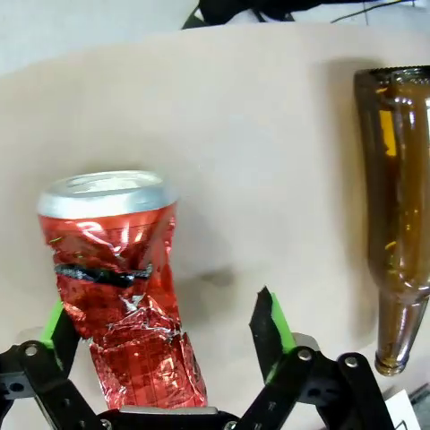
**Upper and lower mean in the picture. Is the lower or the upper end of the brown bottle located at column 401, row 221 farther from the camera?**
Lower

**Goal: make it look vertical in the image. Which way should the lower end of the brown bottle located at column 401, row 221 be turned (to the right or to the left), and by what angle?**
Turn it left by 3 degrees

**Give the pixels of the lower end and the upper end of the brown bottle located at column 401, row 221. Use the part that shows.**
column 390, row 375 and column 376, row 68

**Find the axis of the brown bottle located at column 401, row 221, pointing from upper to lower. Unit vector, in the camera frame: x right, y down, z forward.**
x=0.29, y=0.90, z=0.33

